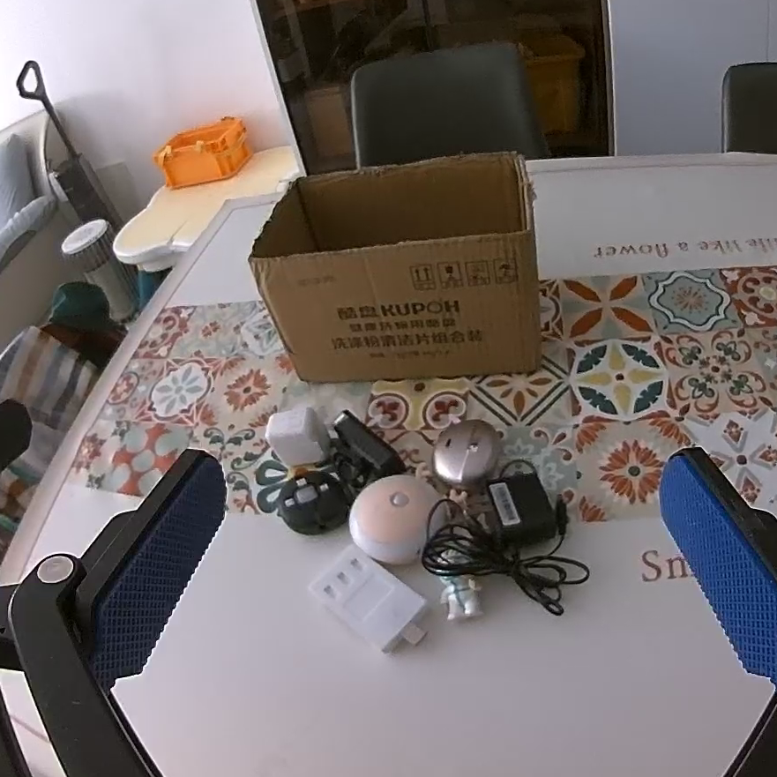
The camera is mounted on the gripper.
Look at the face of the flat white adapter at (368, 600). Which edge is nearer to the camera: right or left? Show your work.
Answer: Normal (right, down, forward): [-0.25, -0.65, -0.71]
Result: the right edge
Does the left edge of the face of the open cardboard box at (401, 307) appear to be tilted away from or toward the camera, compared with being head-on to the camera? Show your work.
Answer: Normal (right, down, forward): [-0.14, 0.77, -0.62]
Result: away from the camera
